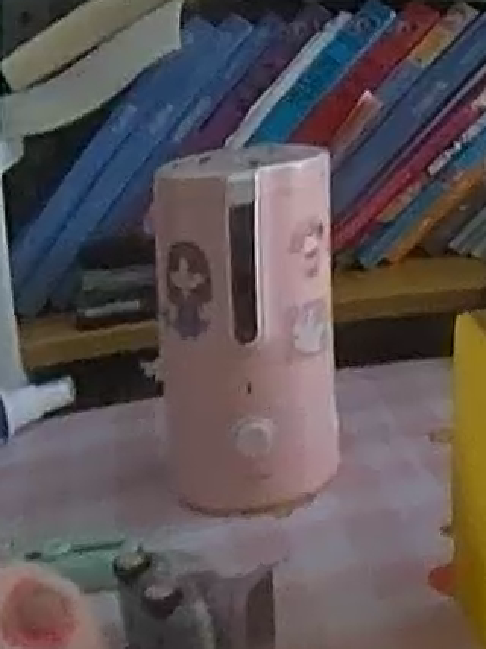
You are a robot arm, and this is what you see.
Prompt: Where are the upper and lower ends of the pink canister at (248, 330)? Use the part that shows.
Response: (248, 146) and (257, 515)

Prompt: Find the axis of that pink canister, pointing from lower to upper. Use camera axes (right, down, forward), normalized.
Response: x=-0.06, y=-0.96, z=-0.27

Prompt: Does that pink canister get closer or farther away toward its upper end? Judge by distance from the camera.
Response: closer

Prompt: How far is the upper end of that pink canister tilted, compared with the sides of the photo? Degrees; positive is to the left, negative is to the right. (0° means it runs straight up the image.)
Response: 1

